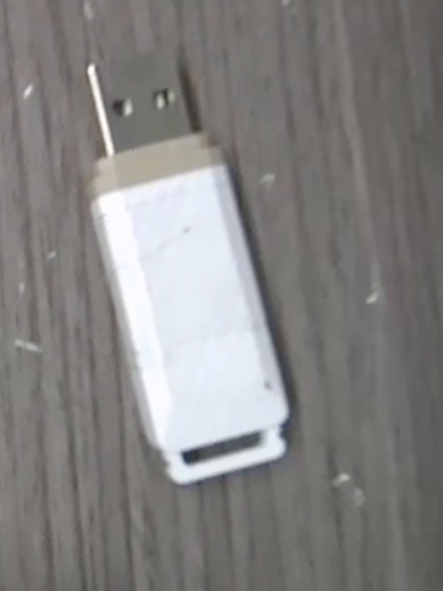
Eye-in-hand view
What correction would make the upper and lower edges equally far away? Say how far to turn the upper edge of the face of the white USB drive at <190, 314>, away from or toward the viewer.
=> Turn it 1° toward the viewer
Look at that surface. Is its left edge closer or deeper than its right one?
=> Closer
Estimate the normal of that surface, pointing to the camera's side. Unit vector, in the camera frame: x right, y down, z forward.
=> [0.23, -0.03, -0.97]
